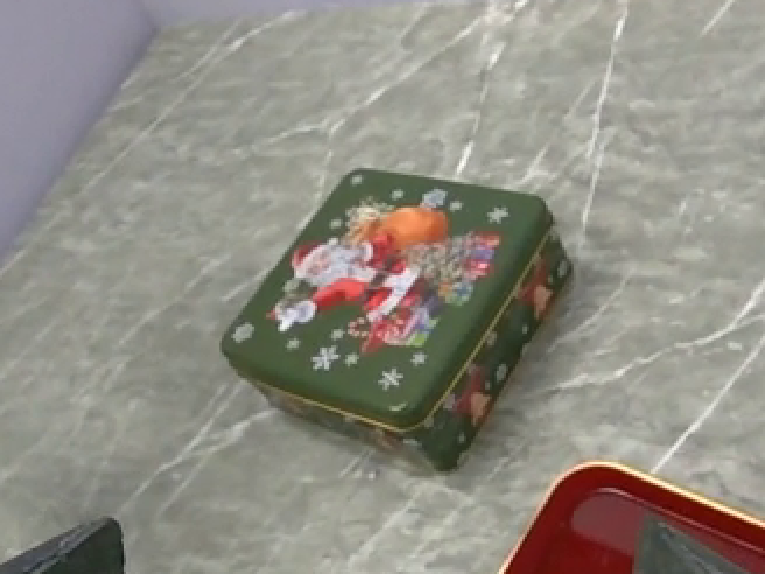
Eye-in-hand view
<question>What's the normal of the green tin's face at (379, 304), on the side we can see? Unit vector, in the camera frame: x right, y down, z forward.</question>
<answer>(-0.41, -0.63, -0.66)</answer>
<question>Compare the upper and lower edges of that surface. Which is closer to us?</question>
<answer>lower</answer>
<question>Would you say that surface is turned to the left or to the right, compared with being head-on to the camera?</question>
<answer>left</answer>
